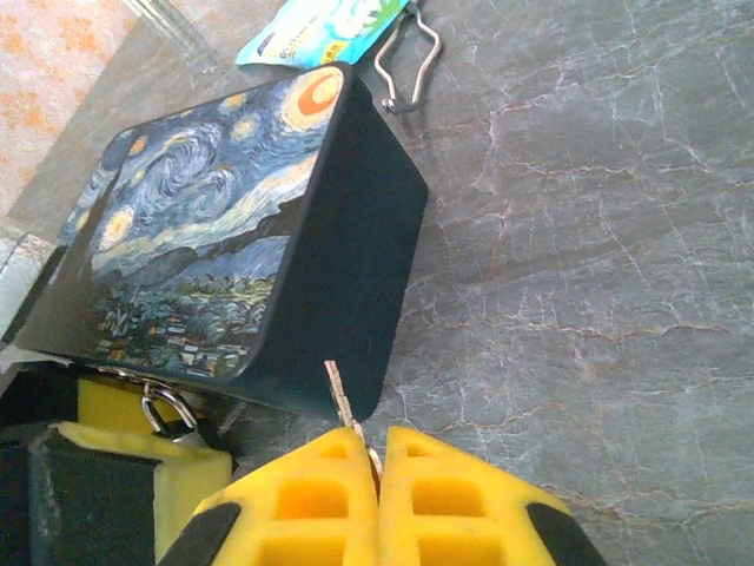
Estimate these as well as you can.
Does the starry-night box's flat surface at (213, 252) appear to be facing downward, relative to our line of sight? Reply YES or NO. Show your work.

Normal (right, down, forward): x=-0.49, y=-0.42, z=-0.77
Result: NO

